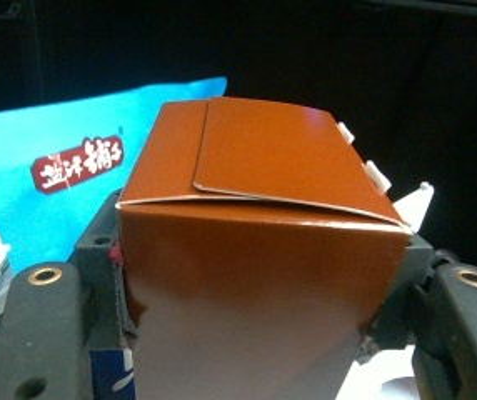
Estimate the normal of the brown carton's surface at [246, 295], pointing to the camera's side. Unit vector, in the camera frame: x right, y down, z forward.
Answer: x=0.05, y=0.49, z=-0.87
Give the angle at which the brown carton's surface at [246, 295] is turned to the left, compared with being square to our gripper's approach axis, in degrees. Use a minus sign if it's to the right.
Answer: 2
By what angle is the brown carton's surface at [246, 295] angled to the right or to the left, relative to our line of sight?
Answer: to the right by 5°
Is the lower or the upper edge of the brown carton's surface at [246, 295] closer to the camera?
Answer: the upper edge
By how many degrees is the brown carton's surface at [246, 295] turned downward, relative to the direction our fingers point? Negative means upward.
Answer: 12
